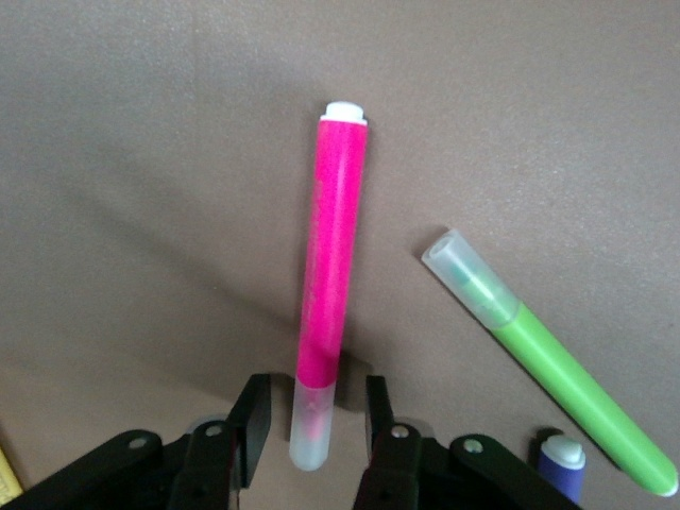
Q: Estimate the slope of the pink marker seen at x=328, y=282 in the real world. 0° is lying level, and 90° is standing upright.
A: 0°
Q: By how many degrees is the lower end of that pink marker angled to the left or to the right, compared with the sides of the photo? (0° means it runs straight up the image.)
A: 6° left
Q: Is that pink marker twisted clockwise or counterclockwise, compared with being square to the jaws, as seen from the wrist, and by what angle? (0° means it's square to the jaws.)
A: 7° CW
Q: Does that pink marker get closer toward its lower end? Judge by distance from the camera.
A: No
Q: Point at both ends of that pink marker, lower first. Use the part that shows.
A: x=308, y=470 and x=346, y=102
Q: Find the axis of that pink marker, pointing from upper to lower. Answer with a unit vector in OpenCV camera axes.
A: (-0.11, 0.97, 0.22)
